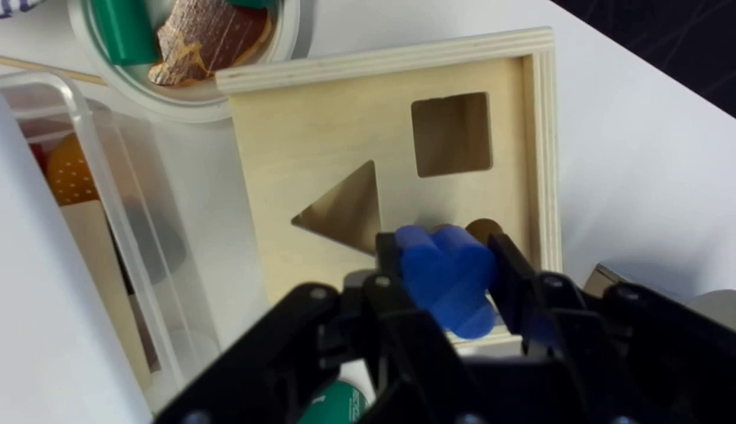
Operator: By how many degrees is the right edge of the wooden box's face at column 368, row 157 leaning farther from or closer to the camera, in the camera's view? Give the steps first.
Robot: Normal (right, down, forward): (0.07, 0.25, -0.97)
Result: farther by 4 deg
